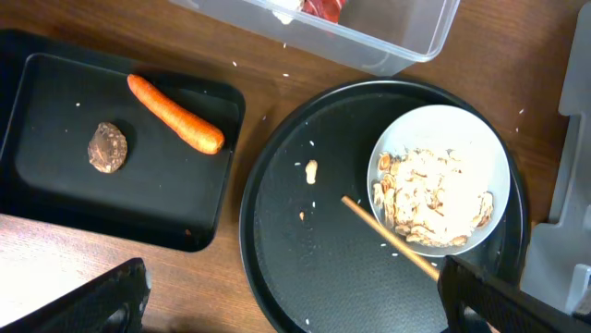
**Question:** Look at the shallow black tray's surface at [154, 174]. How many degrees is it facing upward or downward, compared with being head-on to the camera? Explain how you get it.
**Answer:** Normal (right, down, forward): (0.09, -0.02, -1.00)
Result: 0 degrees

